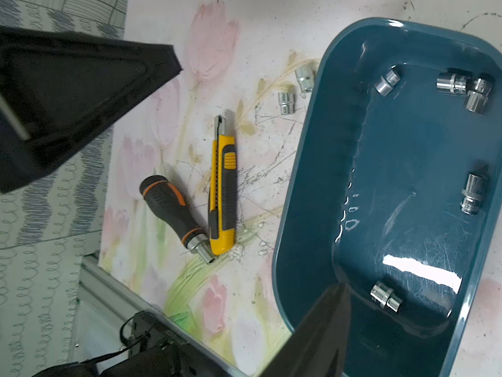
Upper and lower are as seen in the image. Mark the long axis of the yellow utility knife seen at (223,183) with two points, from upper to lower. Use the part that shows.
(226,115) and (220,254)
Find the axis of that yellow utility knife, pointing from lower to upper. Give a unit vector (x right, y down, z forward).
[-0.01, -1.00, -0.09]
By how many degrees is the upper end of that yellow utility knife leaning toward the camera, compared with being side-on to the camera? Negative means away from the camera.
4
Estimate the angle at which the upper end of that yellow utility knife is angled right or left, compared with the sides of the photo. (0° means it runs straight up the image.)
2° right
